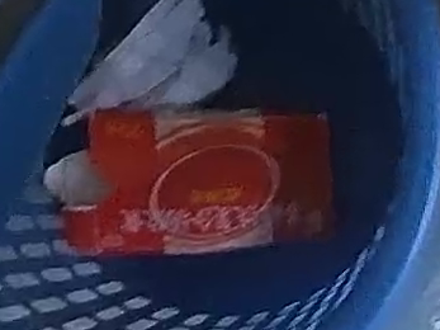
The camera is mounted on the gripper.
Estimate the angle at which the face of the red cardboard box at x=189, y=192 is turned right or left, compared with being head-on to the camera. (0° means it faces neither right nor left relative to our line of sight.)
7° right
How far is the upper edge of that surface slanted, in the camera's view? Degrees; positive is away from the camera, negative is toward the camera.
-6
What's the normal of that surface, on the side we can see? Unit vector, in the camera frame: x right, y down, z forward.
[0.16, 0.06, -0.99]
